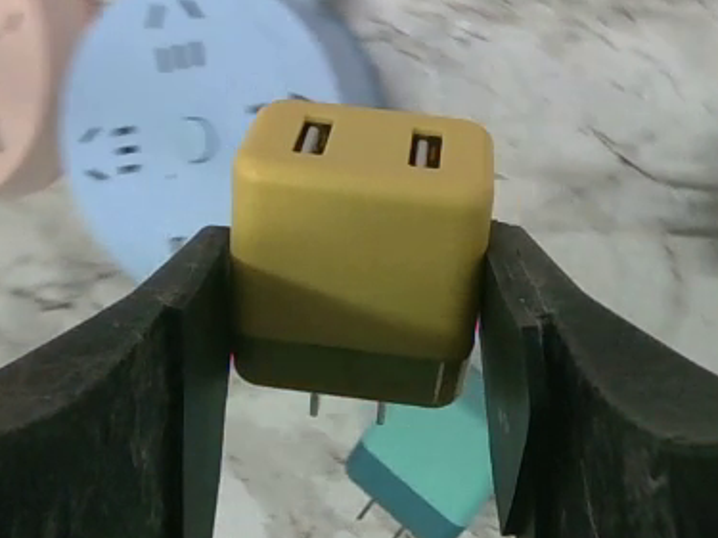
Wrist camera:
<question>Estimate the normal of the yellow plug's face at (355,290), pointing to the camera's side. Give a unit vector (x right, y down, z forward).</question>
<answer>x=-0.11, y=0.53, z=-0.84</answer>
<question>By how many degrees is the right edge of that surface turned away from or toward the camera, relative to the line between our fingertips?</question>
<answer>5° toward the camera.</answer>
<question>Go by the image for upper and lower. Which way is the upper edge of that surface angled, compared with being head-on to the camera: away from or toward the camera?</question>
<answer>Toward the camera.</answer>
